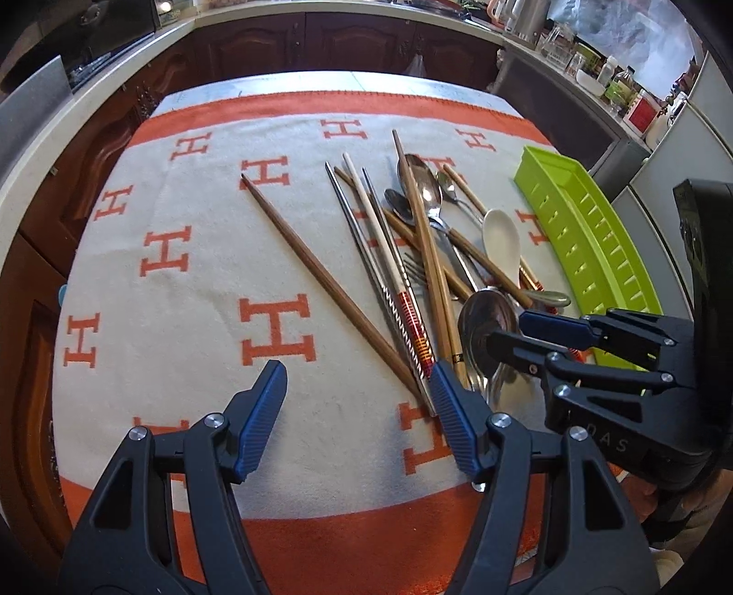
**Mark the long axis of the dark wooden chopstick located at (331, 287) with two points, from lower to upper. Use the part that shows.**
(425, 397) and (241, 174)

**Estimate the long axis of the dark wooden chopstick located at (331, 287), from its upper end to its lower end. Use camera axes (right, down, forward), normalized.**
x=0.63, y=0.73, z=-0.25

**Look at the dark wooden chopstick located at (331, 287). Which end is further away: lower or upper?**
Upper.

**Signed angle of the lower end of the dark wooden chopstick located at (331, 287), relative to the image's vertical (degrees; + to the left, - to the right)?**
-39

